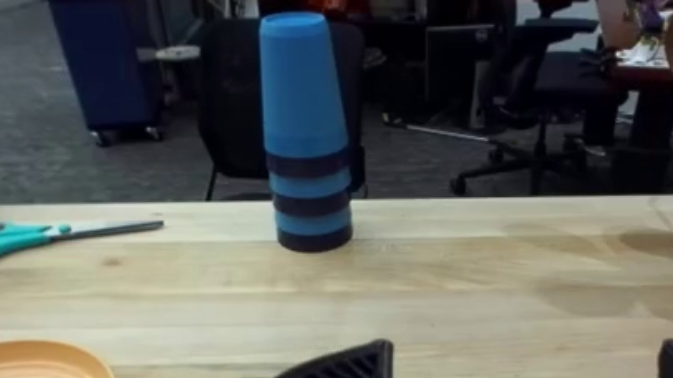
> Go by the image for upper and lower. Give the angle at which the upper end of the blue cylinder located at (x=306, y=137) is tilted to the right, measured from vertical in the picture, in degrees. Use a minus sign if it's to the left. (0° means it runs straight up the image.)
-6
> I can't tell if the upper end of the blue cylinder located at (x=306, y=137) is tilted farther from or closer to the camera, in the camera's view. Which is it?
Closer
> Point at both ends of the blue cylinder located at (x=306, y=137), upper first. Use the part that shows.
(x=293, y=12) and (x=317, y=250)
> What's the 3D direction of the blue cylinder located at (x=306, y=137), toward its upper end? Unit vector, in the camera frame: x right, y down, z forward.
x=-0.06, y=-0.94, z=-0.35
